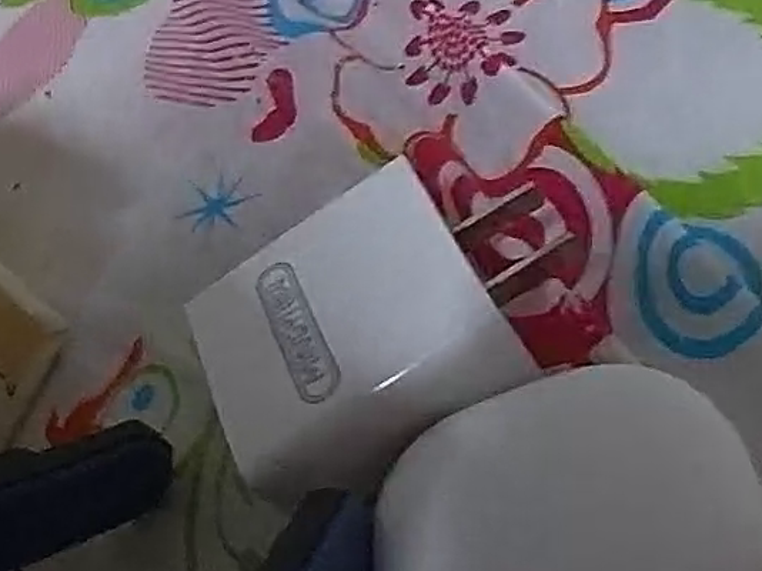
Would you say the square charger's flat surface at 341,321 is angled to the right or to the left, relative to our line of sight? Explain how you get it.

Normal (right, down, forward): (-0.40, -0.47, -0.79)
Result: left

